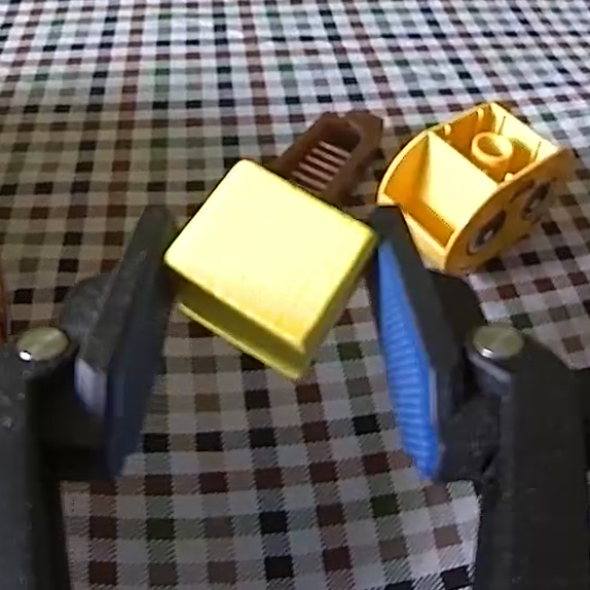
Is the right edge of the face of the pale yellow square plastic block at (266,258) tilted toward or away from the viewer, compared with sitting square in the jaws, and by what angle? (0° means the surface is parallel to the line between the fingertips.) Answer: toward by 2°
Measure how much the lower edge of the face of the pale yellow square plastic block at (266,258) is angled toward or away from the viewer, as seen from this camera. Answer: toward by 18°
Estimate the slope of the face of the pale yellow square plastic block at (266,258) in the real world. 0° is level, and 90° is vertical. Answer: 20°
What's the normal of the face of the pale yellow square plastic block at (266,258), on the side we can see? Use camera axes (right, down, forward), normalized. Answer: x=0.02, y=-0.26, z=-0.97
